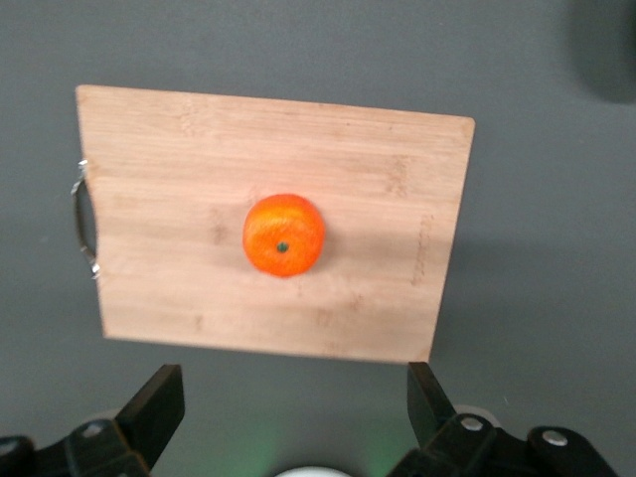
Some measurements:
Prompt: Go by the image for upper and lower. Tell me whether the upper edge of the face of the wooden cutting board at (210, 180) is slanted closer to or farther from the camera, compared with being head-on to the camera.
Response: closer to the camera

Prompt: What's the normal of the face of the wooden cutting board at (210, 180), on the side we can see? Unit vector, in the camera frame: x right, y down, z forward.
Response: x=-0.03, y=0.29, z=-0.96

